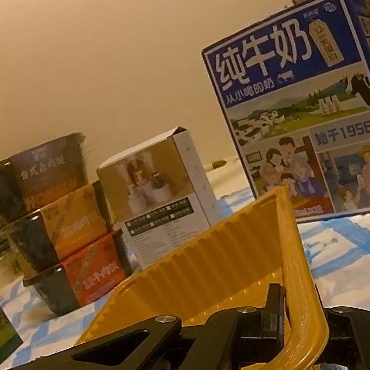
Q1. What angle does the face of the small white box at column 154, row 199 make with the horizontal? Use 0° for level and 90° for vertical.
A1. 89 deg

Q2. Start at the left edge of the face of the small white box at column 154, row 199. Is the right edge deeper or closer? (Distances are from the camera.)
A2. closer

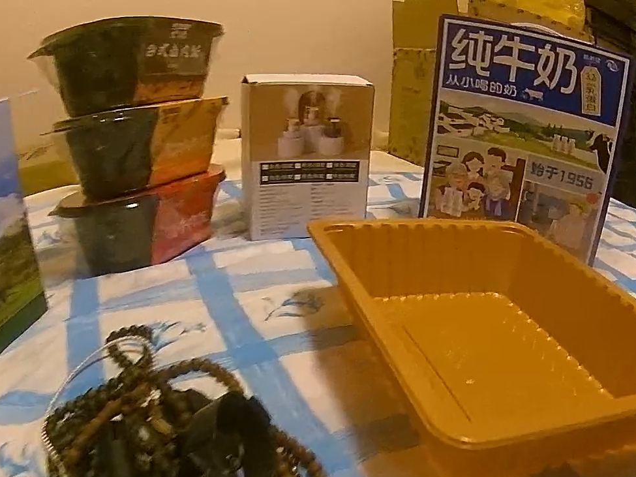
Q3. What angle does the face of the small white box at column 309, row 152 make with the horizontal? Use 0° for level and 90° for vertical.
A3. 89 deg

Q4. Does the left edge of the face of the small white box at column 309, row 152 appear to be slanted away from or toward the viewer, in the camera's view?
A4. toward the viewer

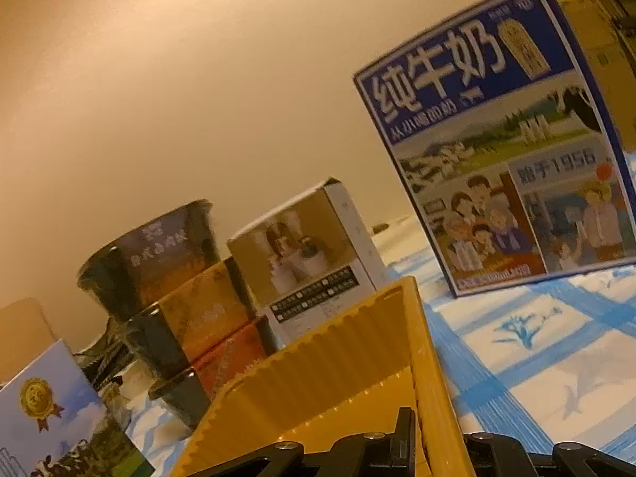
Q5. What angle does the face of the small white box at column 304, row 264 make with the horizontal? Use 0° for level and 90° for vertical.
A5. 88 deg

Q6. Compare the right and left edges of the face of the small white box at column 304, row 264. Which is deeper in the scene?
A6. the left edge

